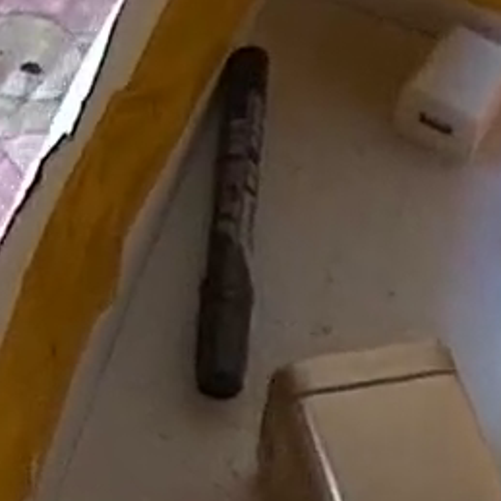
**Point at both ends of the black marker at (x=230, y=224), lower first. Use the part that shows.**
(x=219, y=401) and (x=248, y=48)

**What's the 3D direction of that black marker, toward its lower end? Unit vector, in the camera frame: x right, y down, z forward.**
x=-0.05, y=0.77, z=-0.63

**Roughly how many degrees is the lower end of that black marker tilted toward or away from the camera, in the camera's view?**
Toward by 41 degrees

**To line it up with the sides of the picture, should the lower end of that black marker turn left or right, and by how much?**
Turn it right by 5 degrees

